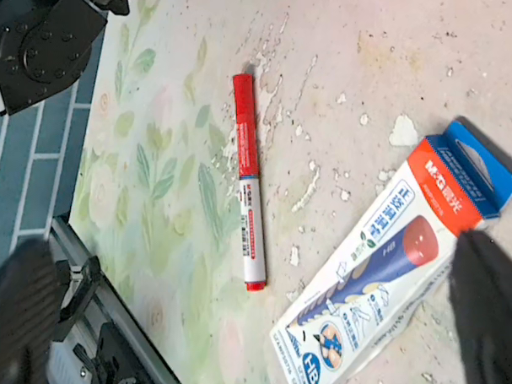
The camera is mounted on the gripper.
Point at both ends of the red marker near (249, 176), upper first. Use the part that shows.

(242, 74) and (256, 290)

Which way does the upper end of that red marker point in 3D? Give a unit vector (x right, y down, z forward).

[-0.07, -1.00, 0.04]

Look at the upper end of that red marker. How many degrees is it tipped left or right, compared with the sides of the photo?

left by 3 degrees

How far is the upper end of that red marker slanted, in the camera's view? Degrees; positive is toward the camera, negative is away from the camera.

-4

